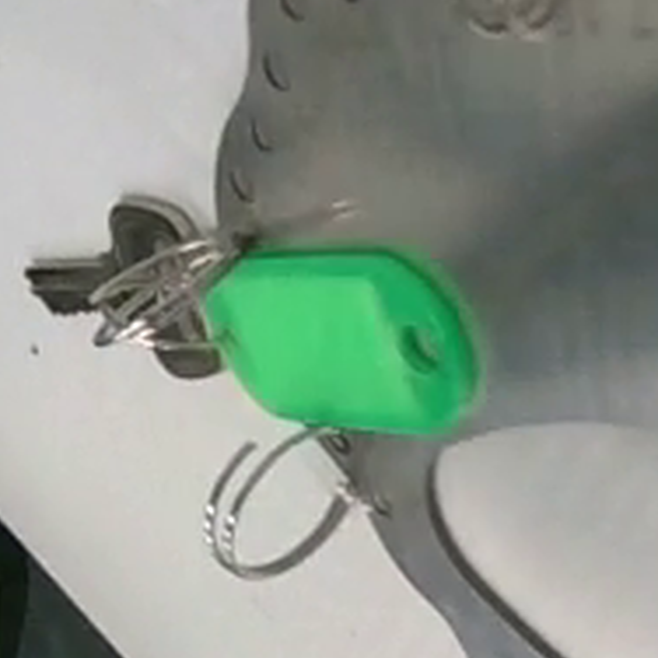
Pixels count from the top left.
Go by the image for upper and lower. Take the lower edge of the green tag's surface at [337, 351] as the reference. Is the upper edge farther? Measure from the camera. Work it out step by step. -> Normal (right, down, forward): [-0.72, 0.43, -0.54]
Result: No.
